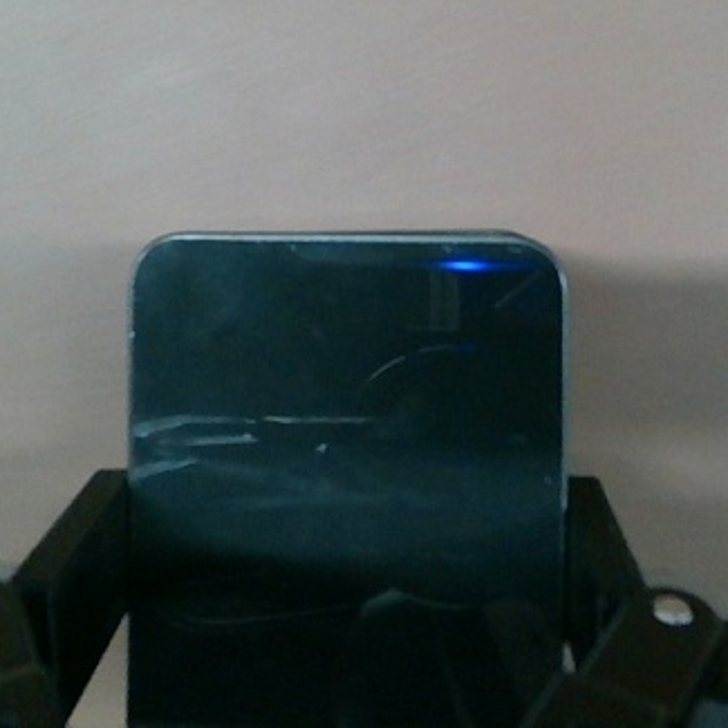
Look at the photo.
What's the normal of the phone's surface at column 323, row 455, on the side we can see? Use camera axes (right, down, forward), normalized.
[-0.11, 0.08, -0.99]
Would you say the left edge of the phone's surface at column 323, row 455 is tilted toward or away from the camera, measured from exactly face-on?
away
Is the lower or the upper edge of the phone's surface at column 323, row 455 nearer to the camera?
upper
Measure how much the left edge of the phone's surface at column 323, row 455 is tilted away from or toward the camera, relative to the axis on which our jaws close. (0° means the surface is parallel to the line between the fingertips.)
4 degrees away
